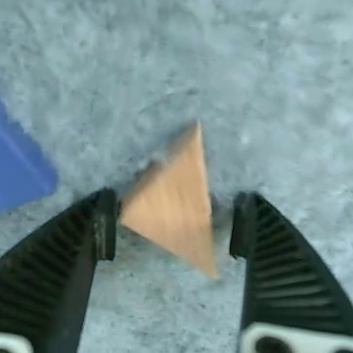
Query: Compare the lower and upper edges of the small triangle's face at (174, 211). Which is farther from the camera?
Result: Lower.
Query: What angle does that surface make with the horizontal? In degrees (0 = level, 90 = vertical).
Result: 4 degrees.
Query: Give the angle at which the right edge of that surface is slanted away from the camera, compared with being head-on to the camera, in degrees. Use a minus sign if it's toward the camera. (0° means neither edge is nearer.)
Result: -1
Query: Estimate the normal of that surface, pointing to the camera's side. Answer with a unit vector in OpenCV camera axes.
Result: [-0.01, 0.61, -0.79]
